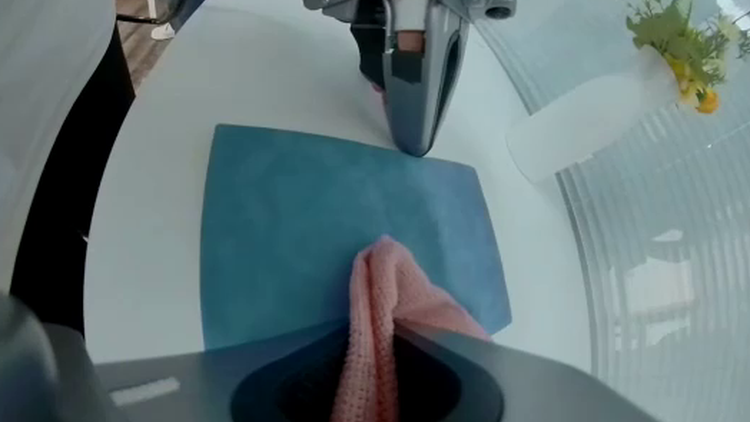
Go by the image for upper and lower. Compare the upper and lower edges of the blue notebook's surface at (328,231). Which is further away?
upper
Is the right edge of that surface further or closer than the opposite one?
further
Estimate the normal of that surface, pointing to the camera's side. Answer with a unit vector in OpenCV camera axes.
[0.46, -0.32, -0.83]
